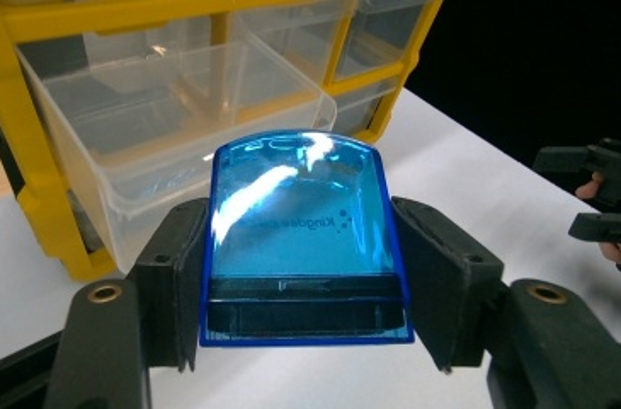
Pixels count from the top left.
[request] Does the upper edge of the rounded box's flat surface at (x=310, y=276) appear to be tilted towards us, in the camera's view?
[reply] no
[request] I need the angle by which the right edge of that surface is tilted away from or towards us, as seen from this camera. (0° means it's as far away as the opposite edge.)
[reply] away by 6 degrees
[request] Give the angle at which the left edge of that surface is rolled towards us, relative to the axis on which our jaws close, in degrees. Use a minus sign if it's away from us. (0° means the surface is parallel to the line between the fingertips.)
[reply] -2
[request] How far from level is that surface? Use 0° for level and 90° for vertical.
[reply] 19 degrees
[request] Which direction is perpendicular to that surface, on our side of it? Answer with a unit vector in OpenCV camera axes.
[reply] [0.09, -0.42, -0.90]
